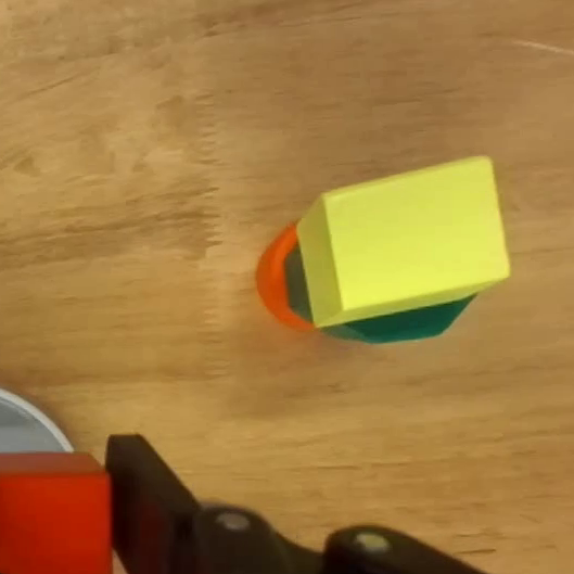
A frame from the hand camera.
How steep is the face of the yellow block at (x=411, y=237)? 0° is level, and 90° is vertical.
3 deg
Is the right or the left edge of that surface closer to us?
left
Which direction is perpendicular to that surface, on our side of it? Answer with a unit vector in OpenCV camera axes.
x=0.19, y=0.01, z=-0.98
